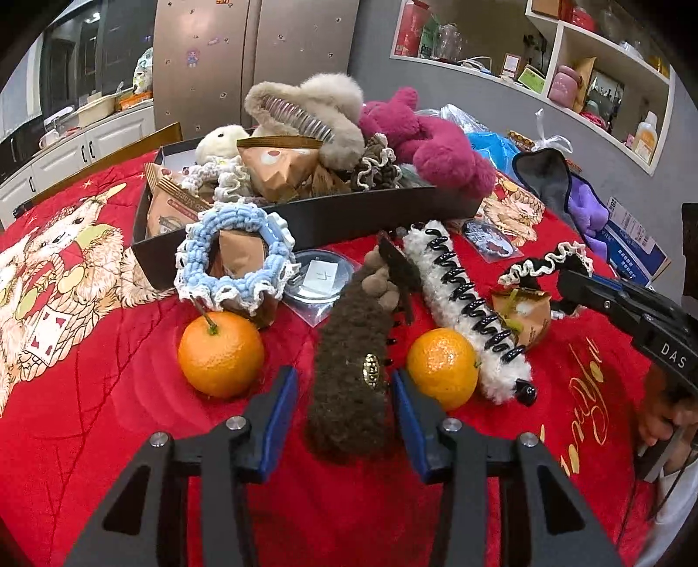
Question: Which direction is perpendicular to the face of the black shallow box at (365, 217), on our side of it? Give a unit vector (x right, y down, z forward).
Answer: x=0.47, y=0.69, z=-0.55

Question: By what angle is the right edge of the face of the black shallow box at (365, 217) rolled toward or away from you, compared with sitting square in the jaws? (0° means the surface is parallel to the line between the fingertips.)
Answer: away by 27°

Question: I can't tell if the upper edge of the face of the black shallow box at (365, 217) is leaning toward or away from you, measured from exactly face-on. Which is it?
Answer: toward

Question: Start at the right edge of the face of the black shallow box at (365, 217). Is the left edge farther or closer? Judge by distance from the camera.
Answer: closer

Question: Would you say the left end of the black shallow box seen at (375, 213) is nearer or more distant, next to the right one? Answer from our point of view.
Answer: nearer

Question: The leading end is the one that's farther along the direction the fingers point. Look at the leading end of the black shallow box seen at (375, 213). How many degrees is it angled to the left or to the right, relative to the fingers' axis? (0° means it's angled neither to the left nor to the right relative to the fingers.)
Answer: right by 64°

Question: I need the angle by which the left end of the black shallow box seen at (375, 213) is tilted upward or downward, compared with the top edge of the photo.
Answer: down by 8°

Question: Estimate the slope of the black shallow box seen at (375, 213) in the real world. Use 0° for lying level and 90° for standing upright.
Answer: 0°

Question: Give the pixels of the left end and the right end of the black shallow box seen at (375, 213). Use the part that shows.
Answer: (270, 233) and (481, 201)

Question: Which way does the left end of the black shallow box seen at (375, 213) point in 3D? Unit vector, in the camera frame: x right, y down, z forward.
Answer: x=-0.87, y=0.26, z=-0.42

